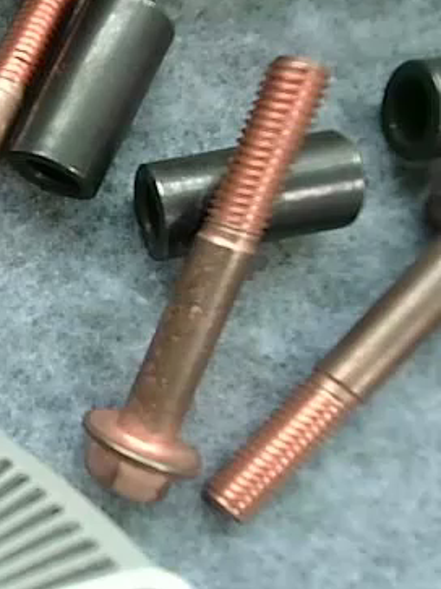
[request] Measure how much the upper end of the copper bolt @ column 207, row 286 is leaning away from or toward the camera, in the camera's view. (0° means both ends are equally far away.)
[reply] toward by 4°
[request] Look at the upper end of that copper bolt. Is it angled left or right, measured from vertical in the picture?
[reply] right
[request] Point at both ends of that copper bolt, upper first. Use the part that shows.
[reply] column 301, row 59 and column 122, row 495
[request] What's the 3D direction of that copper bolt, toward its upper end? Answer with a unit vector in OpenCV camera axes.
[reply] x=0.36, y=-0.93, z=-0.07
